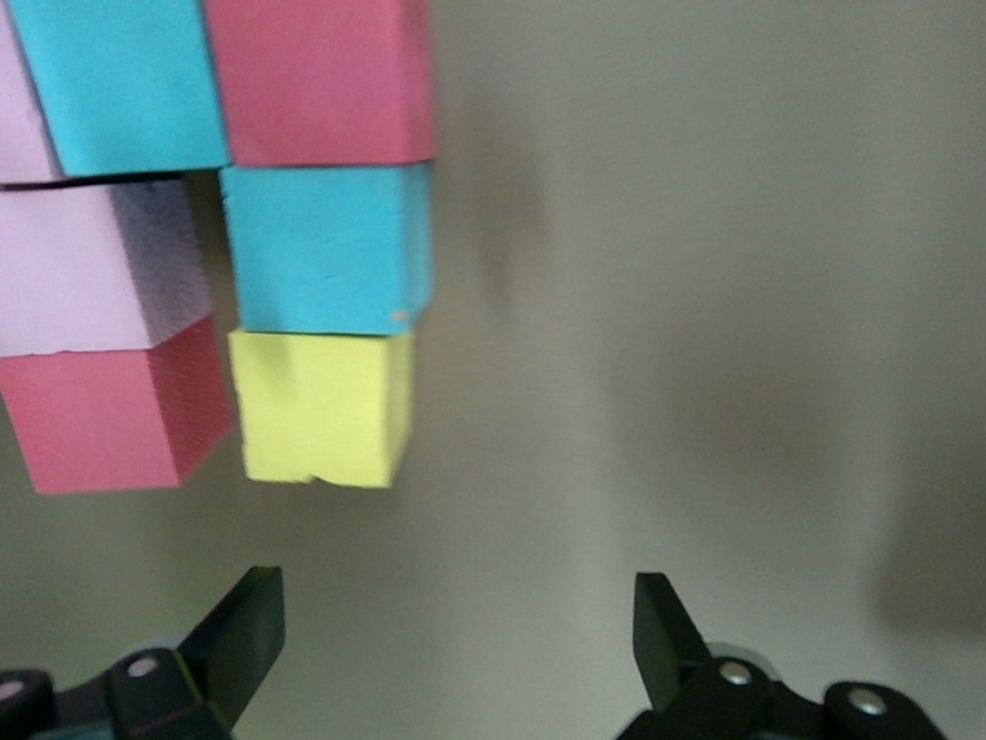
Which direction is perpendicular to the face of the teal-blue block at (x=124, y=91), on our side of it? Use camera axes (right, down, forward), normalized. x=-0.02, y=0.36, z=-0.93
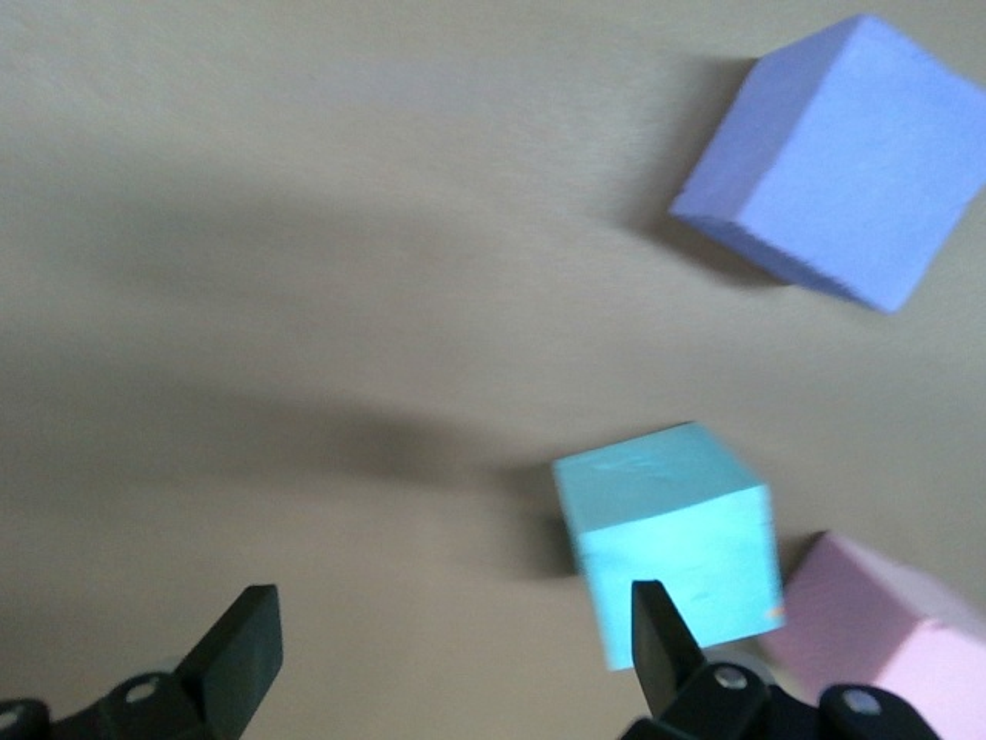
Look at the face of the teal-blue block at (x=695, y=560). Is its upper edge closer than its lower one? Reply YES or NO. YES
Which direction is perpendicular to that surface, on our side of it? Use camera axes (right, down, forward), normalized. x=0.02, y=0.24, z=-0.97
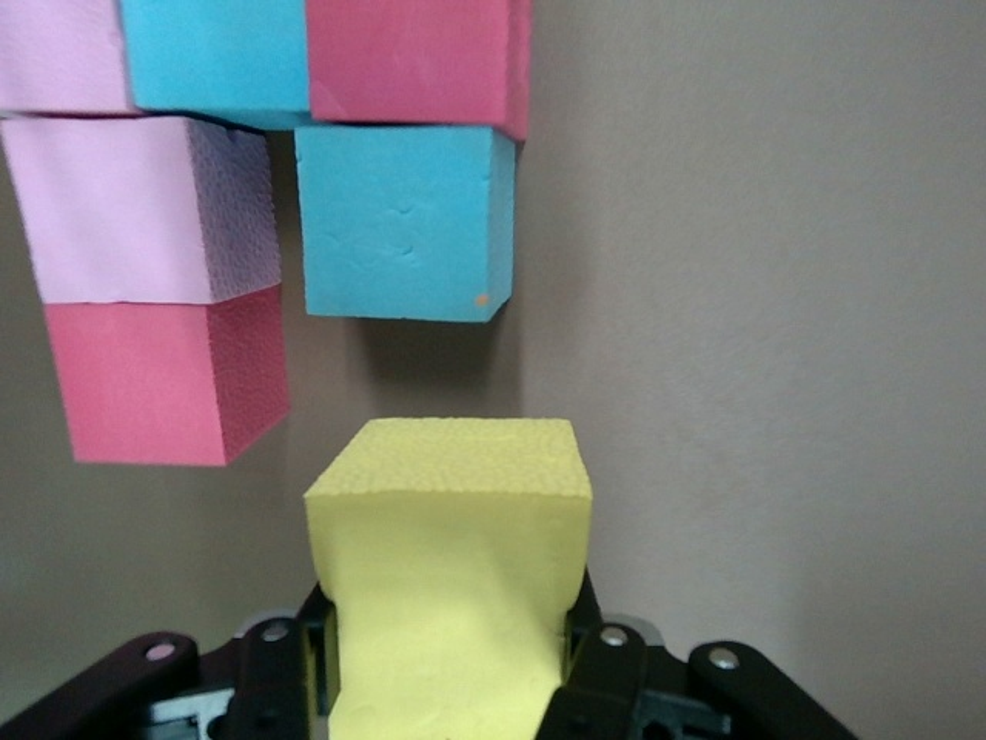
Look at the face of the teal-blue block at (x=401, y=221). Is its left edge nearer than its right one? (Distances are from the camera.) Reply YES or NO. NO
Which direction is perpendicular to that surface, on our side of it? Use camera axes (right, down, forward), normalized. x=-0.13, y=0.27, z=-0.95
